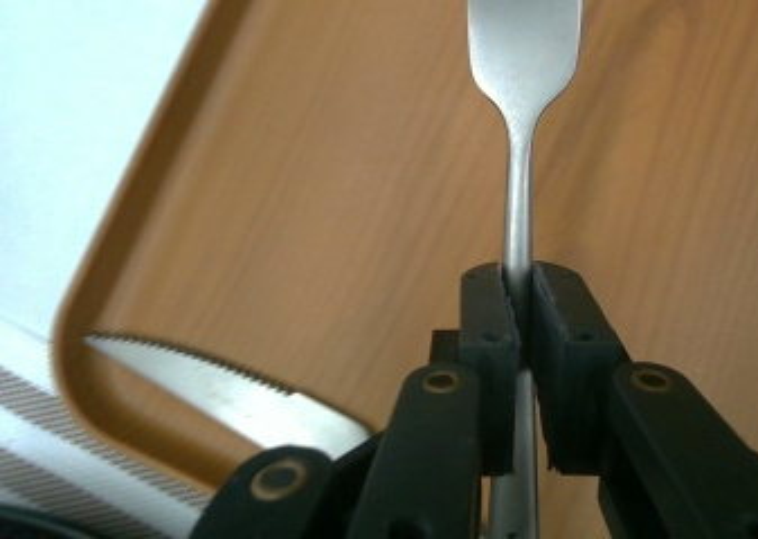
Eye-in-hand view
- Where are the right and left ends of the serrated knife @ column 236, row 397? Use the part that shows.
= column 362, row 449 and column 89, row 337
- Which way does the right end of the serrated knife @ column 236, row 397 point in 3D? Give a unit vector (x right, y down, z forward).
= x=0.91, y=0.36, z=-0.22
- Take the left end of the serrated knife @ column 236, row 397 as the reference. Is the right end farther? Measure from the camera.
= No.
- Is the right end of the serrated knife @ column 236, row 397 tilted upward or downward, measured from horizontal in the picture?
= Down.
